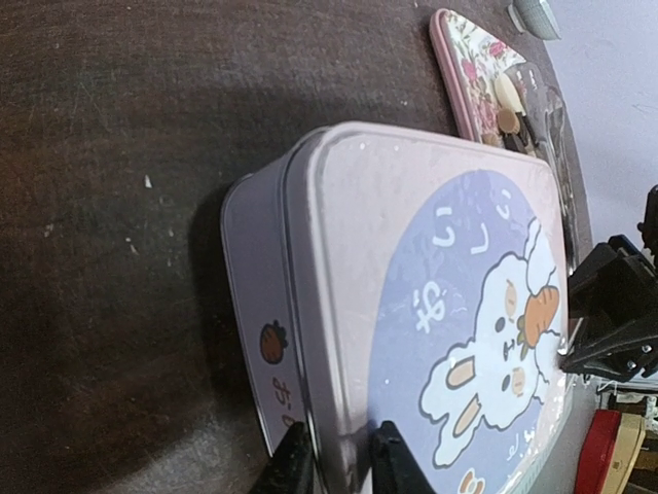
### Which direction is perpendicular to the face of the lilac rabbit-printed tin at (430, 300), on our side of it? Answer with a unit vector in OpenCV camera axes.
x=0.57, y=-0.06, z=-0.82

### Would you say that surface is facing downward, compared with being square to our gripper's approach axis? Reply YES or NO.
NO

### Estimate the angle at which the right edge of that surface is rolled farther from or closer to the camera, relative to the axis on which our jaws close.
37 deg farther from the camera.

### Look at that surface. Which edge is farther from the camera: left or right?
The right edge.

